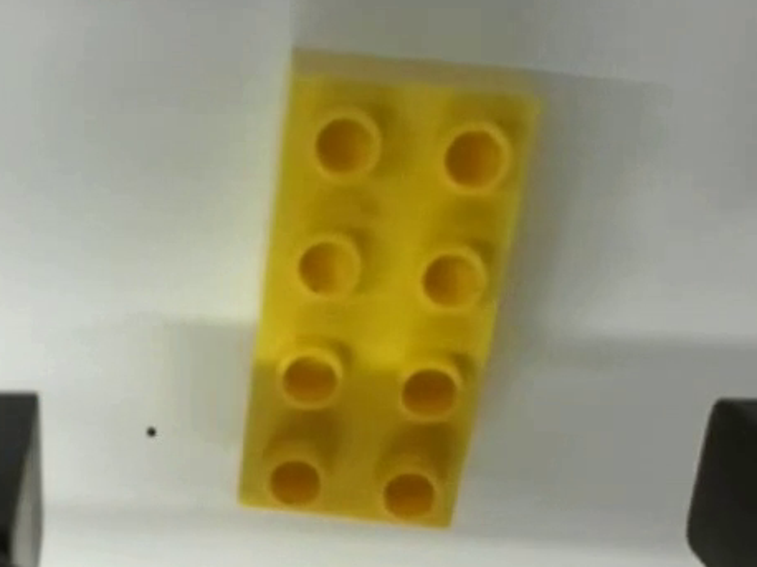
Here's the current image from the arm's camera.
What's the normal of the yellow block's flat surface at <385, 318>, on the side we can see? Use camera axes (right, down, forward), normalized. (0.08, 0.33, -0.94)
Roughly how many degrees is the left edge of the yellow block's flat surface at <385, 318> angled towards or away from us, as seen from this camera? Towards by 5°
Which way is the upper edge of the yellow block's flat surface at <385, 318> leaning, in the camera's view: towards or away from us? Towards
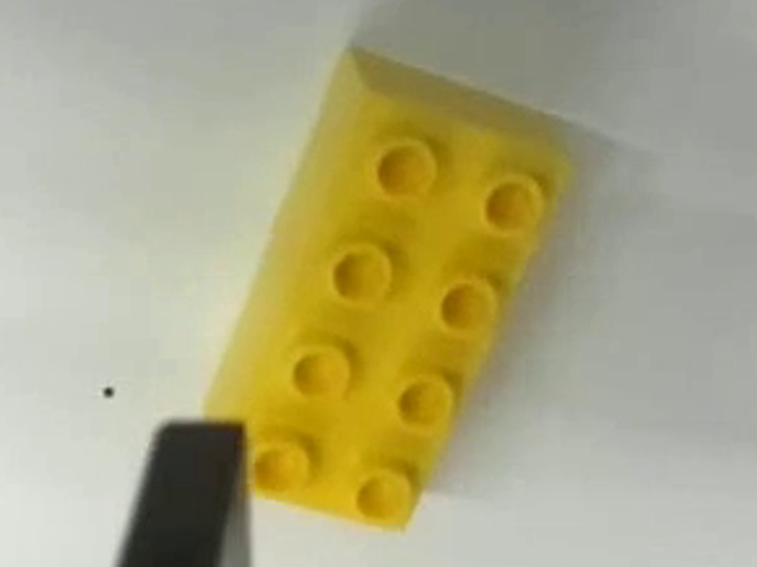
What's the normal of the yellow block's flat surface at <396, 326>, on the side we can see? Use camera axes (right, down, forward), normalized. (0.13, 0.41, -0.90)
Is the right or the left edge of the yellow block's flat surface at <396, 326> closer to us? Left
